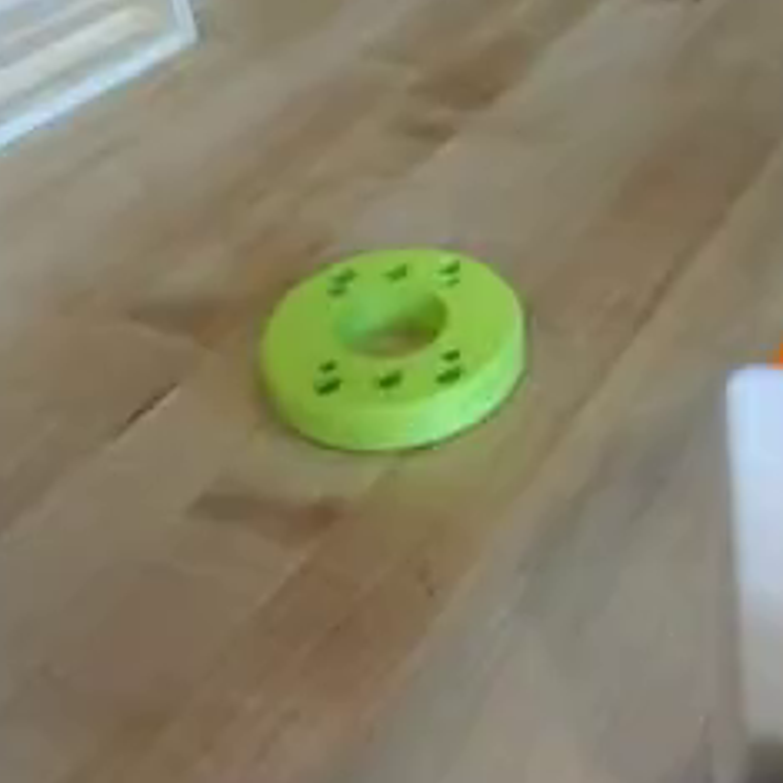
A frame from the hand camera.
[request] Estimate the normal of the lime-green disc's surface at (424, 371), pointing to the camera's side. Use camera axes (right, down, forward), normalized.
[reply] [-0.17, -0.72, -0.67]
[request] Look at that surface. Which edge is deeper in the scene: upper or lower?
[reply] Upper.
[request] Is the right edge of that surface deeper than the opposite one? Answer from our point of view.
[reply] Nope.
